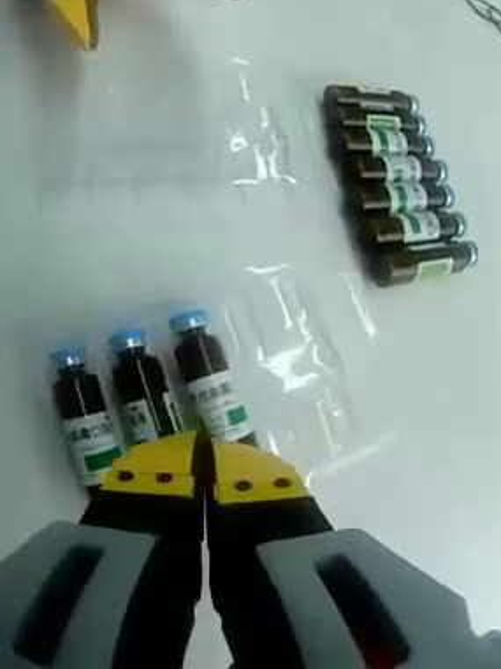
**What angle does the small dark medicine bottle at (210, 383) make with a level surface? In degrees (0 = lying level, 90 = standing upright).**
1°

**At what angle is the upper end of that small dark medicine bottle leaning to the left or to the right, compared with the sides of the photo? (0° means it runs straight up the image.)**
To the left by 22°

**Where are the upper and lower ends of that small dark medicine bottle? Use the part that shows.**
(183, 312) and (239, 452)

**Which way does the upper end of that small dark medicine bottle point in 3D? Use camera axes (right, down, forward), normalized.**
x=-0.39, y=-0.91, z=0.11

